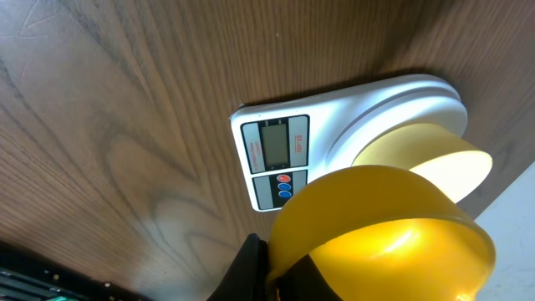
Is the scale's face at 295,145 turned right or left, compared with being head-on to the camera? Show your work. Normal (right, down, forward): x=0.13, y=0.74, z=-0.65
Result: Right
